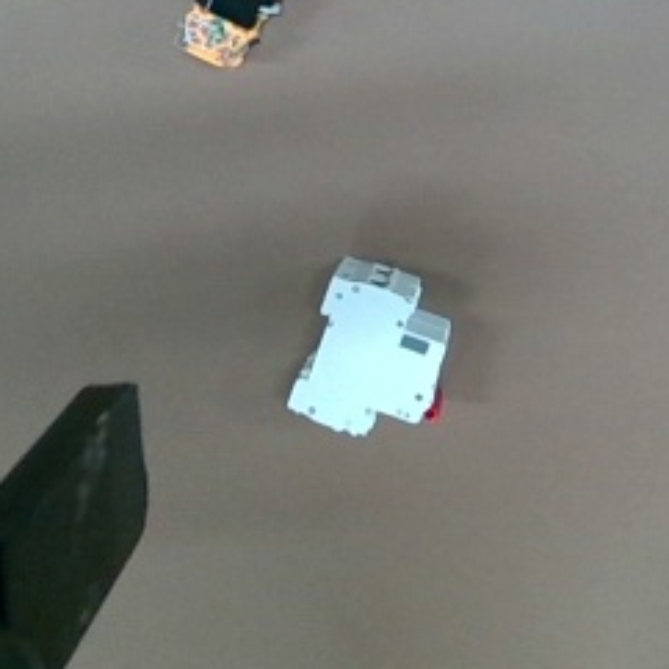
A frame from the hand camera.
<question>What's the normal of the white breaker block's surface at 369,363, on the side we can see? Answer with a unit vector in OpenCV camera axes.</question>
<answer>(-0.16, 0.34, -0.93)</answer>
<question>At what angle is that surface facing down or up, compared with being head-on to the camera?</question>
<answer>Down by 21 degrees.</answer>
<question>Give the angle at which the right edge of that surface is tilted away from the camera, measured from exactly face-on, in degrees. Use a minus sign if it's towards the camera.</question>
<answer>-8</answer>
